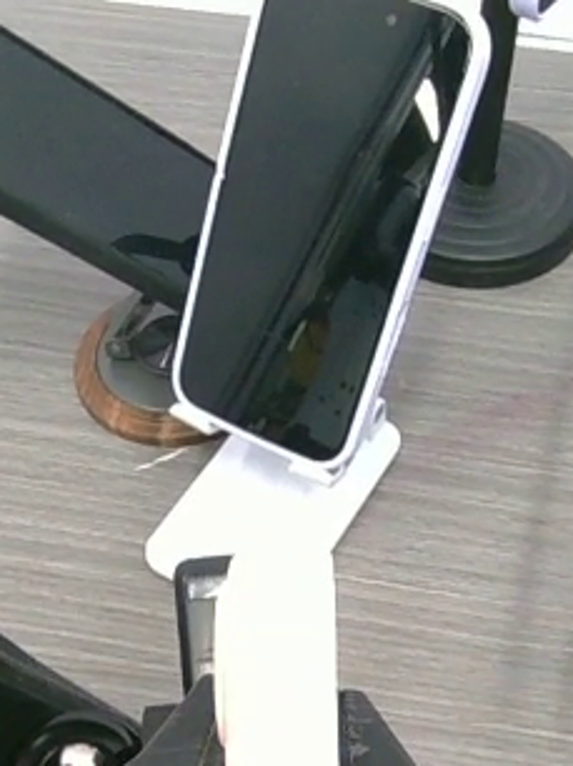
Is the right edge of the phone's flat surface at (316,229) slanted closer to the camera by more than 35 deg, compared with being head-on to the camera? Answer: no
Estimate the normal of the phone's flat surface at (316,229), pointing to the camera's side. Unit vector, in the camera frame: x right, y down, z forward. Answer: x=-0.43, y=0.18, z=-0.89
